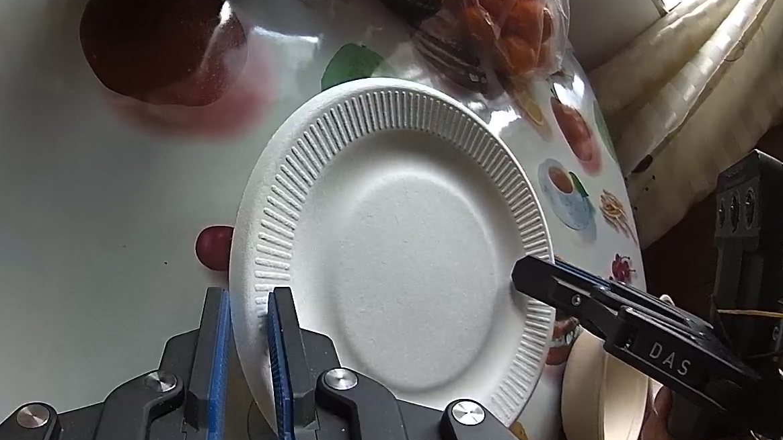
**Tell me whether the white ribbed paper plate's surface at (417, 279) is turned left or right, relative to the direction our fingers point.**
right

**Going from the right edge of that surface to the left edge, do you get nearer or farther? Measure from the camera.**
nearer

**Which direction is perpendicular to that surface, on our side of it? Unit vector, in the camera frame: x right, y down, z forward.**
[0.58, -0.21, -0.78]

